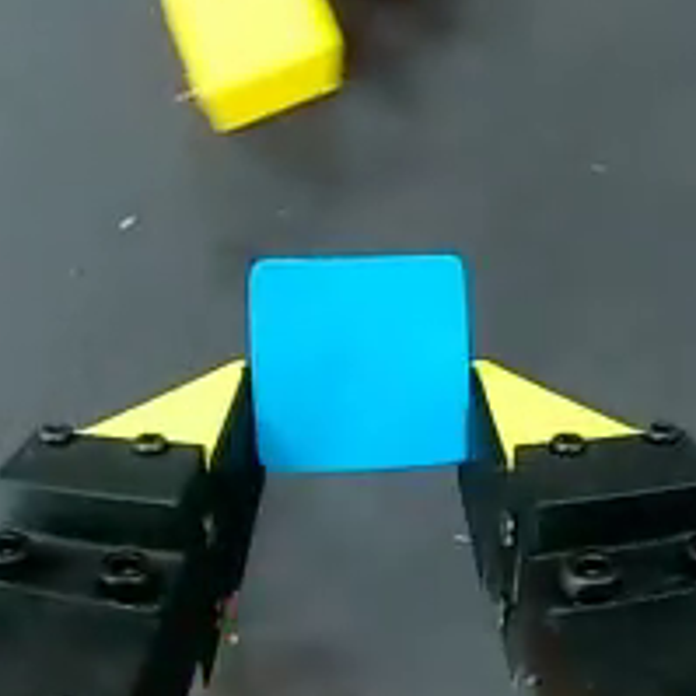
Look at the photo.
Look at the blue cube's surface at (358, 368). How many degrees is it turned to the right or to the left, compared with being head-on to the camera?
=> to the right by 2 degrees
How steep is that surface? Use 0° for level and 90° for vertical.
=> 2 degrees
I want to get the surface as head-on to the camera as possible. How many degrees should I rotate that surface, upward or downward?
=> turn it upward by 3 degrees
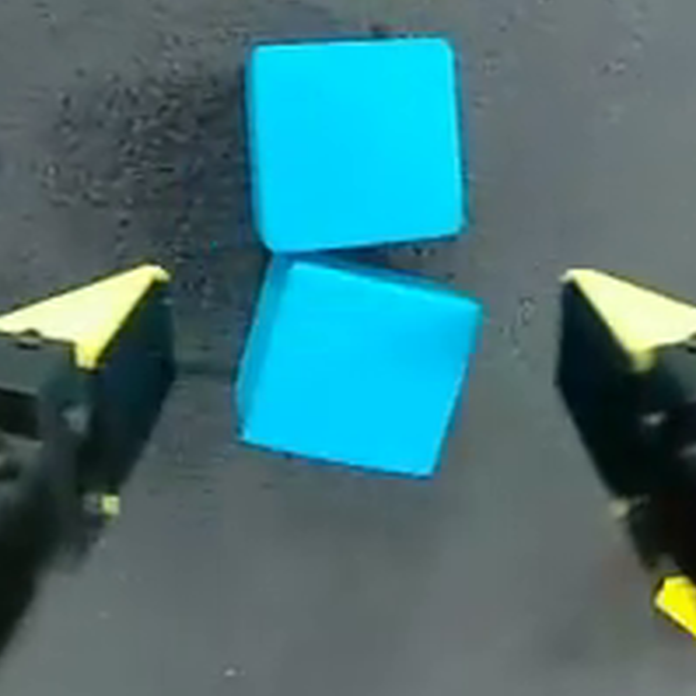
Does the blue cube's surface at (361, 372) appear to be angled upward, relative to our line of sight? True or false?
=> false
